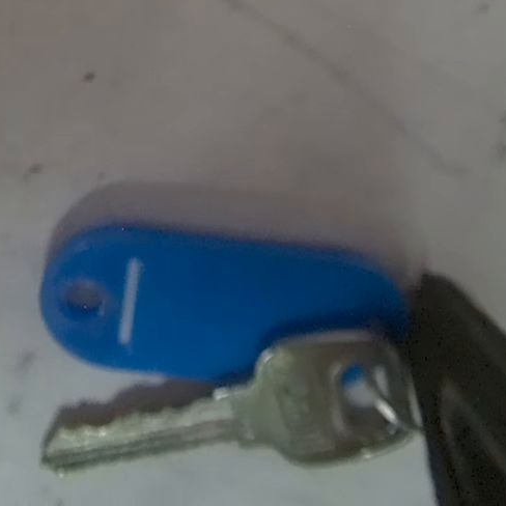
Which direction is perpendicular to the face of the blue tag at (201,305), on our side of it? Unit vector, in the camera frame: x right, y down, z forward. (0.14, 0.58, -0.80)
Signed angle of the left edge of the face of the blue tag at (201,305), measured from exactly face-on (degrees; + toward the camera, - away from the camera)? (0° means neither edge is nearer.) 6
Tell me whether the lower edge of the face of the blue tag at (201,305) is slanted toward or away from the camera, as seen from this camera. away from the camera
